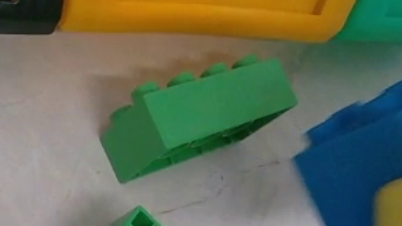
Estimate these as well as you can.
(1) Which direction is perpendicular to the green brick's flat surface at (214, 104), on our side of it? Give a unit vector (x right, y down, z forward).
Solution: [0.57, -0.43, -0.70]
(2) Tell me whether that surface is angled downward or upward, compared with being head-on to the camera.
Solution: Upward.
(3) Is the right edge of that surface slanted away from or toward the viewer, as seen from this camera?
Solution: Away from the viewer.
